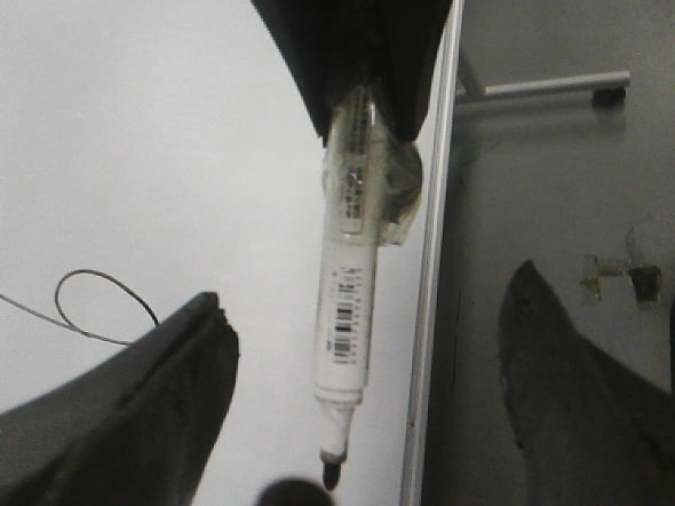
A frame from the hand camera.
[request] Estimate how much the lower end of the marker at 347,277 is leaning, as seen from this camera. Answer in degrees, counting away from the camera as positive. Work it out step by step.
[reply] Ends: lower 332,489; upper 361,85
Axis, upper to lower (right, down, forward): (-0.07, 1.00, -0.05)
Result: -1
